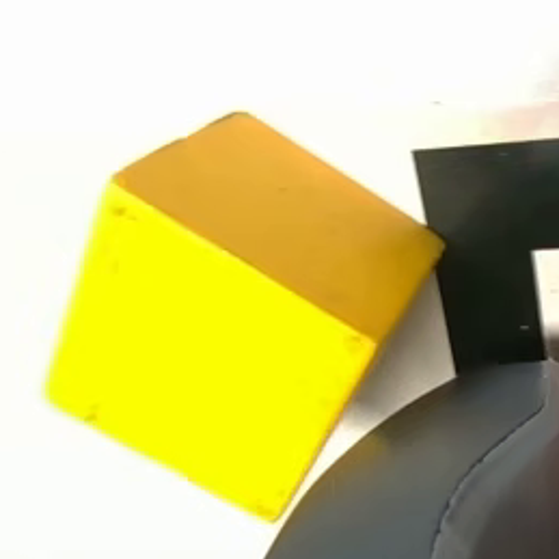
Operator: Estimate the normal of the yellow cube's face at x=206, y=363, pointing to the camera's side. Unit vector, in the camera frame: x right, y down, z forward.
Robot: (-0.40, 0.37, -0.84)
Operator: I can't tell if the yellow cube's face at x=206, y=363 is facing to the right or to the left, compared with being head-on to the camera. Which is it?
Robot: Left.
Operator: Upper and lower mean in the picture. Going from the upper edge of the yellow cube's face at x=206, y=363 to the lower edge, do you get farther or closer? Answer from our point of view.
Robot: Farther.
